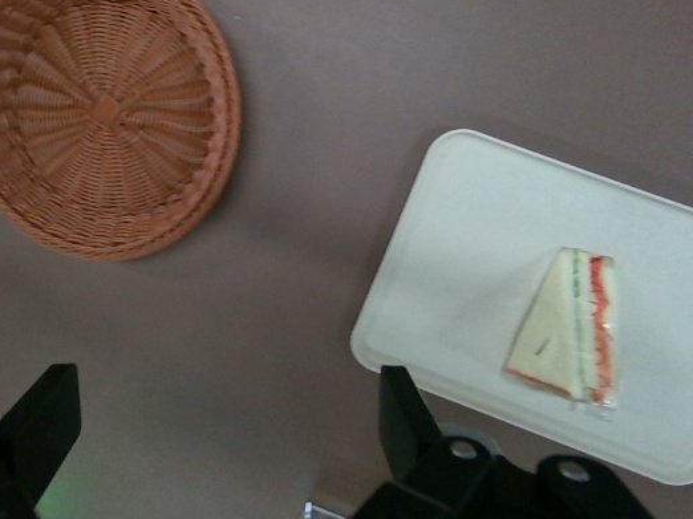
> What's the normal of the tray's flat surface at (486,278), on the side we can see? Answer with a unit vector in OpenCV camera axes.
[-0.01, 0.27, -0.96]
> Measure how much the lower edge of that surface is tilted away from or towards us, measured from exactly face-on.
away by 18 deg
